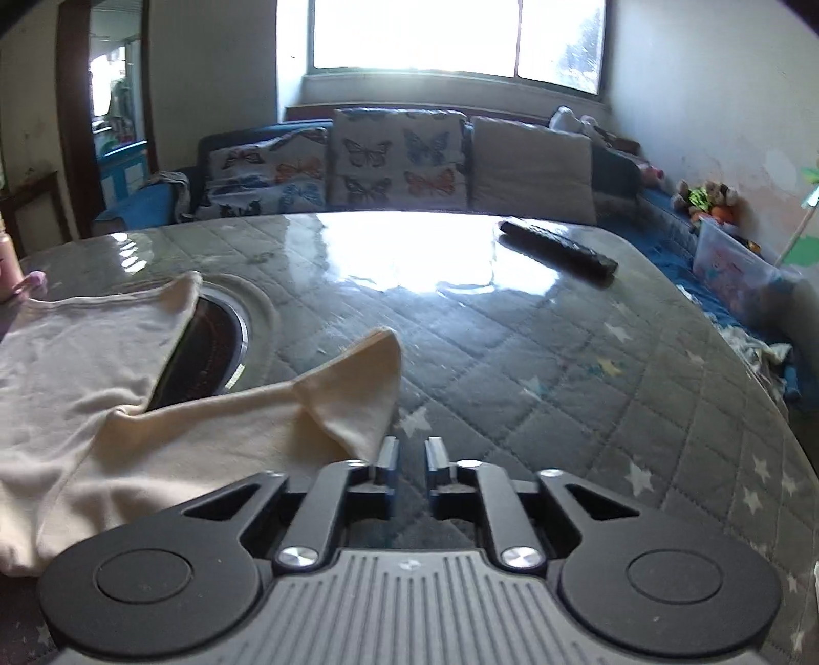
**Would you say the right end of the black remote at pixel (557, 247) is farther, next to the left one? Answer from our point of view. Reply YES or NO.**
NO

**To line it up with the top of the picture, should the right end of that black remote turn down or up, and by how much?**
Turn it up by 24°

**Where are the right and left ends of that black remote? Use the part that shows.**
(614, 275) and (499, 222)

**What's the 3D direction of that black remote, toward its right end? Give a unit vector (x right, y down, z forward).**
[0.65, 0.47, -0.60]

